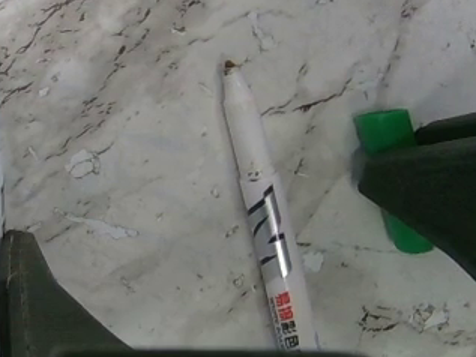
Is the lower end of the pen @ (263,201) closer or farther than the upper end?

farther

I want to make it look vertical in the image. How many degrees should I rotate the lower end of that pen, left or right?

turn it 14° left

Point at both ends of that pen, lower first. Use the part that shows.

(300,350) and (228,60)

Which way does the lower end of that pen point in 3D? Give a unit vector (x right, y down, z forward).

(0.22, 0.95, 0.22)

